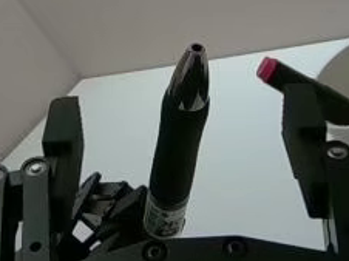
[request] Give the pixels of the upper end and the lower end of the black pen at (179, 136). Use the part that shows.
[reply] (199, 44) and (157, 237)
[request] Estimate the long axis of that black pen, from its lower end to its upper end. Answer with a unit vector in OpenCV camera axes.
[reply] x=0.15, y=-0.67, z=-0.73
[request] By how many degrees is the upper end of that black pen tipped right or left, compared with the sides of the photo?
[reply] right by 12 degrees
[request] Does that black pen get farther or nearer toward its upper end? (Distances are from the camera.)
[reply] nearer
